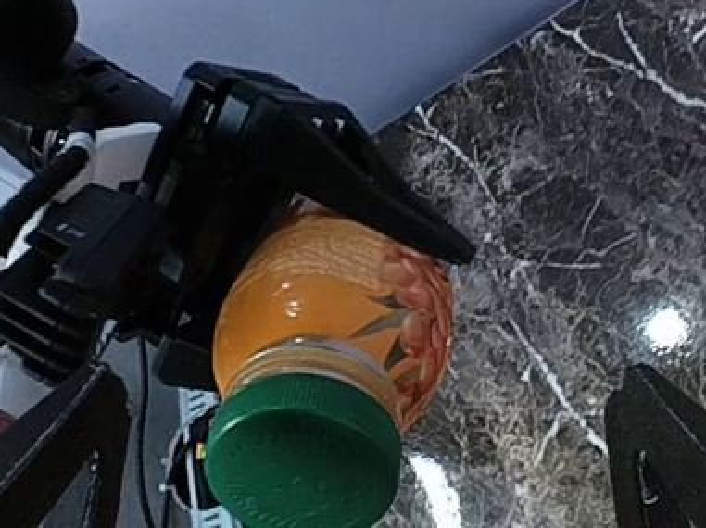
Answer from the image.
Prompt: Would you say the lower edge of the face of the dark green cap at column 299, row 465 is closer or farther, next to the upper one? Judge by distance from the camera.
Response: farther

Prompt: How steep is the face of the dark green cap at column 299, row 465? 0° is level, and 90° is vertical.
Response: 51 degrees

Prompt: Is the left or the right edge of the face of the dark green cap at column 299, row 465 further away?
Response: left

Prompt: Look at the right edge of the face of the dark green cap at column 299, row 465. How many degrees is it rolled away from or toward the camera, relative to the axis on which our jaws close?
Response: toward by 3 degrees

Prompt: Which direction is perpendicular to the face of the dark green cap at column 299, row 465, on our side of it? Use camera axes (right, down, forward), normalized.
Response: x=-0.09, y=0.25, z=-0.96

